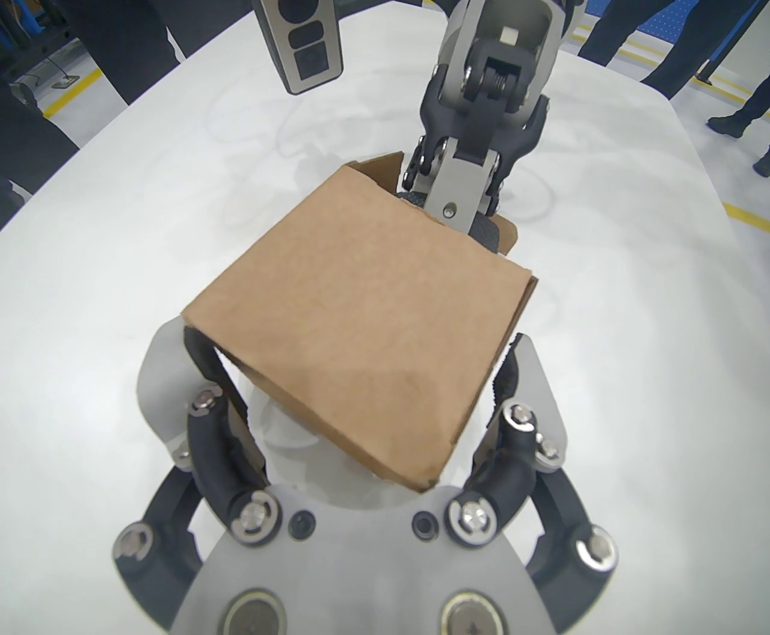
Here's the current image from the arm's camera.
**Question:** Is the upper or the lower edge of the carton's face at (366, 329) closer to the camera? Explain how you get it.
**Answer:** Normal (right, down, forward): (0.14, -0.35, -0.93)
Result: Lower

